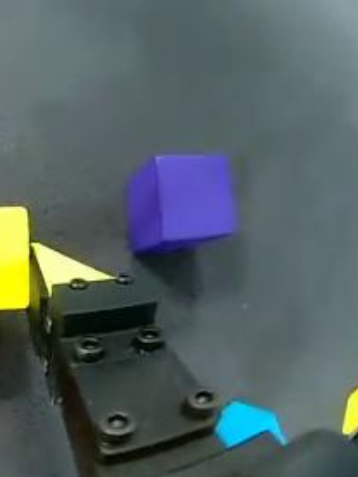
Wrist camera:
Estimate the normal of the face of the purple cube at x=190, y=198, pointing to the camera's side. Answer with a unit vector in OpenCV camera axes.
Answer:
(0.47, -0.13, -0.87)
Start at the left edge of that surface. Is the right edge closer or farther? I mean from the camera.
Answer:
farther
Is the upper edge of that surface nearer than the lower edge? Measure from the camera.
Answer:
nope
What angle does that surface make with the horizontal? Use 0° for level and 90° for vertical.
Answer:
1 degree
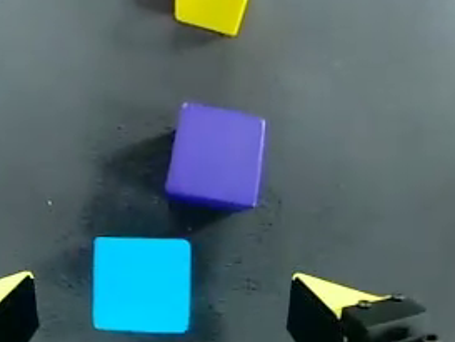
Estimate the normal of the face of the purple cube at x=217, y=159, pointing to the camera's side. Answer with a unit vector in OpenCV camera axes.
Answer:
(0.18, -0.17, -0.97)
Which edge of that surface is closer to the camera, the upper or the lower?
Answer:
lower
